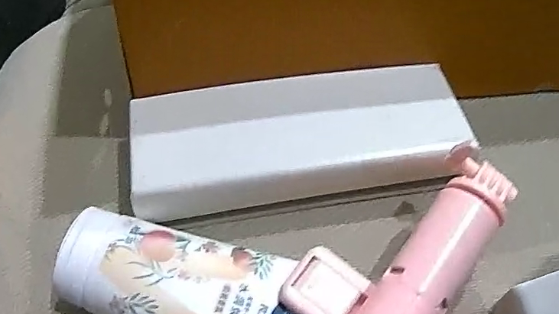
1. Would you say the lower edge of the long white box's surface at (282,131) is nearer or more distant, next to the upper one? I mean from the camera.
nearer
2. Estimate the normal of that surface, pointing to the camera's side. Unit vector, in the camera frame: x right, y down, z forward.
x=0.00, y=-0.62, z=-0.79
